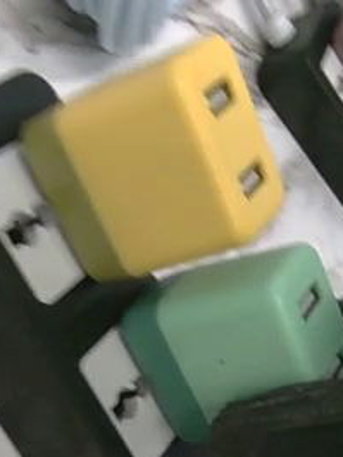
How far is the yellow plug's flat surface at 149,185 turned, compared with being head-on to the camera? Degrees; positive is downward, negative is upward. 20
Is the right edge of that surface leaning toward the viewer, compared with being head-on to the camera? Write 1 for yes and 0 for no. 1
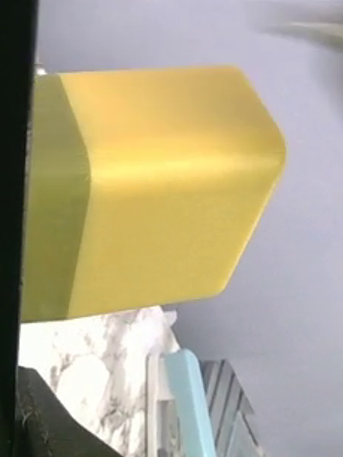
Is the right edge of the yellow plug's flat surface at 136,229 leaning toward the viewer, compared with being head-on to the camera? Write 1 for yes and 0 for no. 0
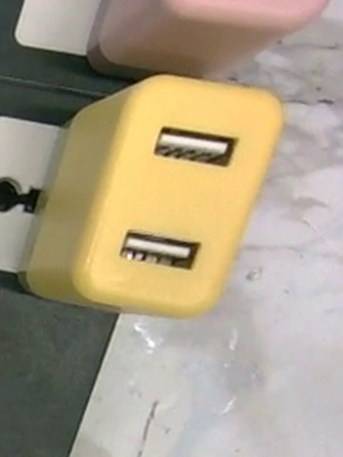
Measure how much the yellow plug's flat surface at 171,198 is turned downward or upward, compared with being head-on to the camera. 3 deg up
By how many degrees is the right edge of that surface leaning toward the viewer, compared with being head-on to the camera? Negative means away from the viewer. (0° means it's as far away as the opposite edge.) -22
